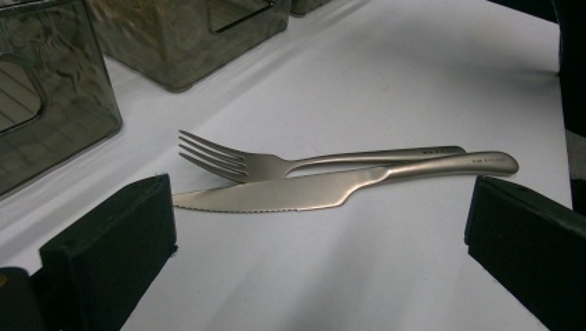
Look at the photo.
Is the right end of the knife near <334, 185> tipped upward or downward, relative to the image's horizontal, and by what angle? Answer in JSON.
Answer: {"direction": "up", "degrees": 10}
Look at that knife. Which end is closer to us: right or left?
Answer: left
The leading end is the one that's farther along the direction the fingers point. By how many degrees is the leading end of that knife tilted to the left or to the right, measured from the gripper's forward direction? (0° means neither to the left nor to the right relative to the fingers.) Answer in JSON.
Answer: {"direction": "right", "degrees": 73}
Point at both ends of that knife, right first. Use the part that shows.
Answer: <515, 153> and <174, 212>
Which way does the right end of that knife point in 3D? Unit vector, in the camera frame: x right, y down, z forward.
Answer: x=0.95, y=-0.14, z=0.26
